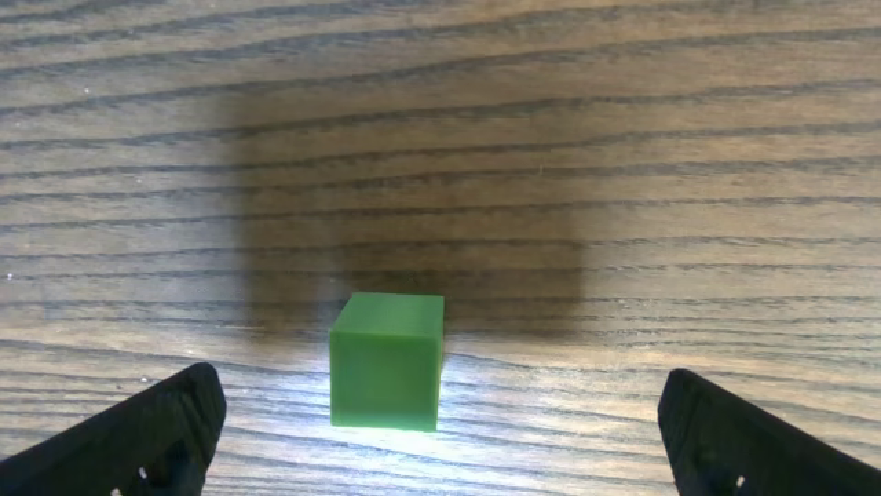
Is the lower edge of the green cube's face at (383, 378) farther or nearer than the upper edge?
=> Farther
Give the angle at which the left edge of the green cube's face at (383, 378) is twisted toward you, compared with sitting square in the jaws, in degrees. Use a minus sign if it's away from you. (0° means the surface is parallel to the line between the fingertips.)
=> -1
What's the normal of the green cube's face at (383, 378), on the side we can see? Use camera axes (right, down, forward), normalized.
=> [-0.02, 0.19, -0.98]
